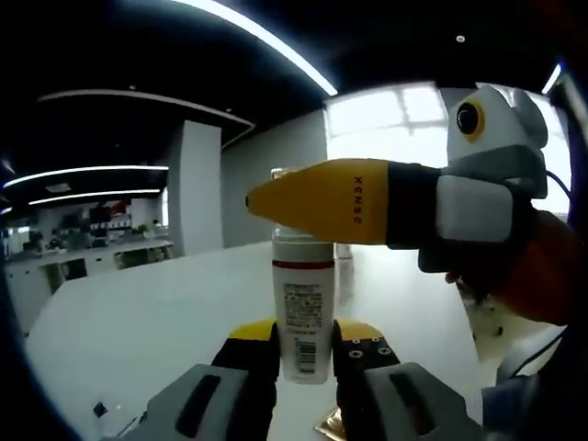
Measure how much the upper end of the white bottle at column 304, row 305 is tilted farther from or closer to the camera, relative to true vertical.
2 degrees closer
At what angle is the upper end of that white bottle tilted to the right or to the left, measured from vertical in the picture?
0 degrees
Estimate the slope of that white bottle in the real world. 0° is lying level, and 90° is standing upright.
86 degrees
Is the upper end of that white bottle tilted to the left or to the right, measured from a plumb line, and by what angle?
3 degrees right
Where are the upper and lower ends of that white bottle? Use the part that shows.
column 304, row 225 and column 305, row 384
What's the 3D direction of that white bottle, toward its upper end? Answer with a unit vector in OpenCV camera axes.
[-0.01, -1.00, -0.05]
